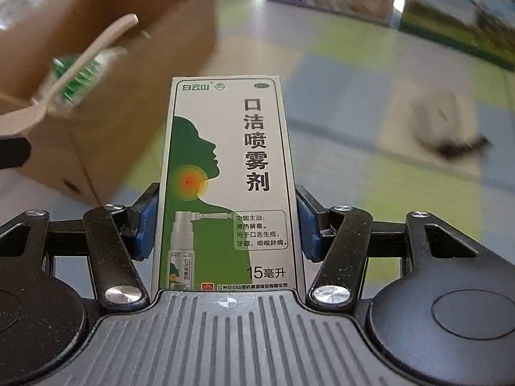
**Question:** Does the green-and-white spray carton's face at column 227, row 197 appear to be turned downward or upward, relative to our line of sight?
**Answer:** Upward.

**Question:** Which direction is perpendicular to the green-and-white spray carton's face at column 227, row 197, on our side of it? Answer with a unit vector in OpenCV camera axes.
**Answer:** (0.03, -0.44, -0.90)

